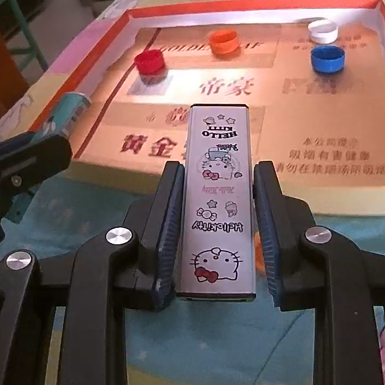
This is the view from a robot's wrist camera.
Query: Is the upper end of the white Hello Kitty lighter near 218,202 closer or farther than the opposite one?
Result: farther
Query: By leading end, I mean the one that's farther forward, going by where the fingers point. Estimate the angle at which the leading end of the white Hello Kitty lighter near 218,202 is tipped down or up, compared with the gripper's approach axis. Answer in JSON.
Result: {"direction": "up", "degrees": 35}
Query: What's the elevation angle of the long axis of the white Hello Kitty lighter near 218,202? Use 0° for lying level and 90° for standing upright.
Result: 11°
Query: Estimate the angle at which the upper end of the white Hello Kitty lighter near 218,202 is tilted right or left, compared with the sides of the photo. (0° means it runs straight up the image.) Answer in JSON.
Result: {"direction": "right", "degrees": 1}
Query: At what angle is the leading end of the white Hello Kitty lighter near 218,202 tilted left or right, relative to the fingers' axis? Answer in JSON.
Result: {"direction": "right", "degrees": 1}
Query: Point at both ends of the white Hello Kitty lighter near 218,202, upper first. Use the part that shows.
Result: 220,104 and 216,299
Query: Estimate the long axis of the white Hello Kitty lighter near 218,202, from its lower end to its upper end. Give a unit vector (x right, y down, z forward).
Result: (0.06, -0.93, 0.36)
